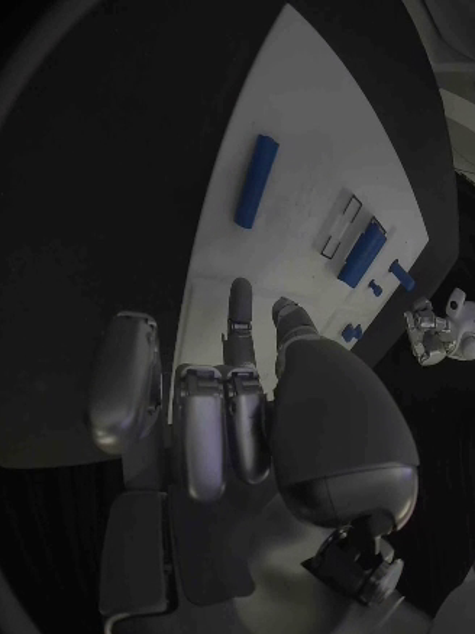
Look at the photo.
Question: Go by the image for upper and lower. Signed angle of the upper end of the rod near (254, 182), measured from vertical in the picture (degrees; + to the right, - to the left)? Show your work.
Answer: Ends: upper (269, 137); lower (241, 226)
Result: 18

